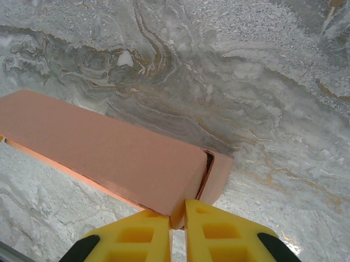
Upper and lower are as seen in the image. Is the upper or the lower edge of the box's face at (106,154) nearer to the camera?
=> The lower edge.
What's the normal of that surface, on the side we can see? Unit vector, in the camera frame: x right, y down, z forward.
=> (-0.01, -0.76, -0.65)
